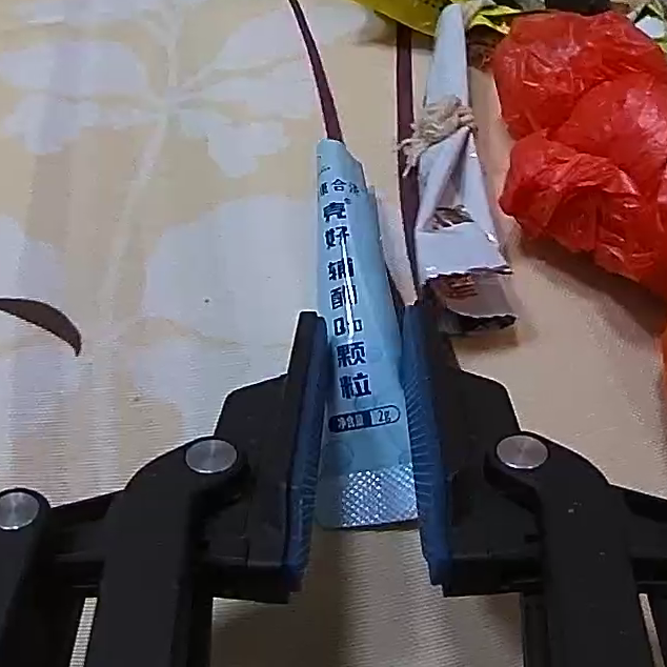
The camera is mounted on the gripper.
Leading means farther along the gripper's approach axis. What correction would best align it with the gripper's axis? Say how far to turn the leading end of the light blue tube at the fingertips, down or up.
Turn it 34 deg down.
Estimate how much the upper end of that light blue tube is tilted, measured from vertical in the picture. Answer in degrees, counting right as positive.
-5
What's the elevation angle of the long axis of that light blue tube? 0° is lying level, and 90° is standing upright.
7 deg.
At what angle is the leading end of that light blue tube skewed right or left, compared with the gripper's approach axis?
5 deg left.
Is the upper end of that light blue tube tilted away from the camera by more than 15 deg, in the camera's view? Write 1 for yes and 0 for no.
1
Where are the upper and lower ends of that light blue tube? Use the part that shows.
(343, 138) and (376, 525)
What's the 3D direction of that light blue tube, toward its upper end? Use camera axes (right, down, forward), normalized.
[-0.05, -0.89, 0.45]
